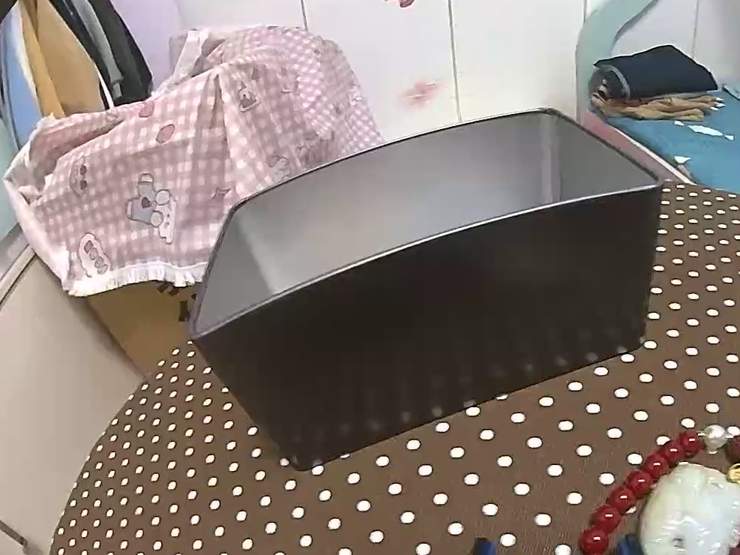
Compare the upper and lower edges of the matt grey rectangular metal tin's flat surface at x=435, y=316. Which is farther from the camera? Lower.
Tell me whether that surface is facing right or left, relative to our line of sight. Right.
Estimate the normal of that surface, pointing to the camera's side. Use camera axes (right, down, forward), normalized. [0.11, 0.52, -0.85]
